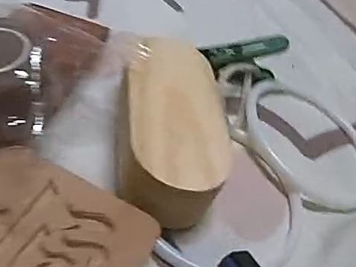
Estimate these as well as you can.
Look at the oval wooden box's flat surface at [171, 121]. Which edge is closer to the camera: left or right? left
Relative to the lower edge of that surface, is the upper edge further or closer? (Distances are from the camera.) further
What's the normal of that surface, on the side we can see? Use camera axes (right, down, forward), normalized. [0.33, -0.65, -0.69]
